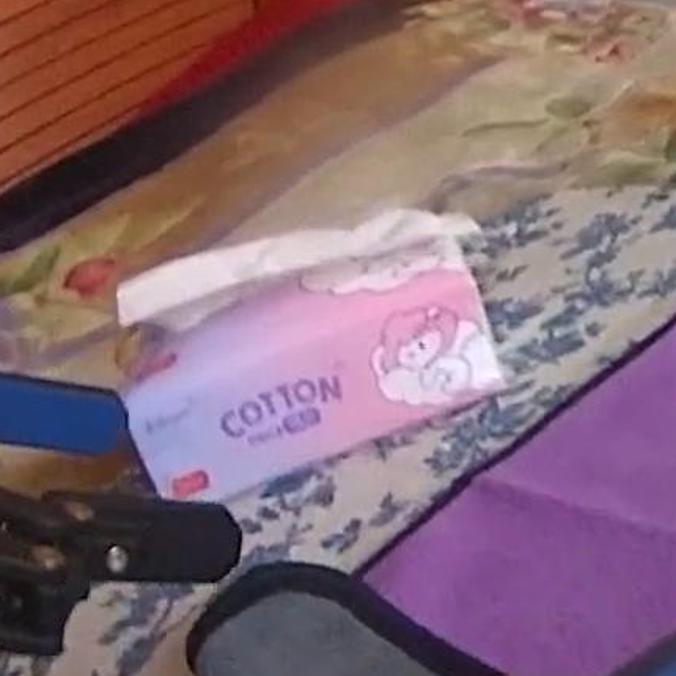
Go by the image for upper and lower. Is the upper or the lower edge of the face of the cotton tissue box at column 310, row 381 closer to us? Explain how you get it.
Normal (right, down, forward): [0.01, 0.33, -0.94]
Result: Upper.

